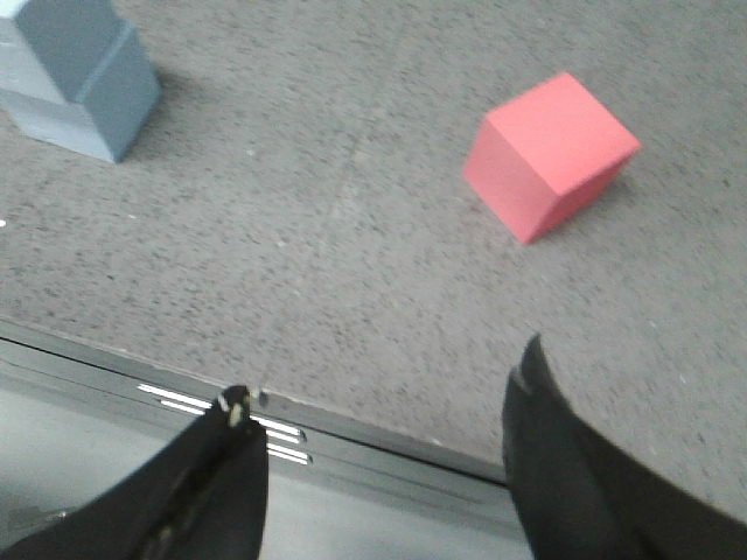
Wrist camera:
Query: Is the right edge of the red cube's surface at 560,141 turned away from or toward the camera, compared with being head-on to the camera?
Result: away from the camera
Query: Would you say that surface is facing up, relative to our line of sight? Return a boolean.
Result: true
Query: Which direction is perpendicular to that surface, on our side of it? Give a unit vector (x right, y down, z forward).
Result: [0.07, -0.37, -0.92]
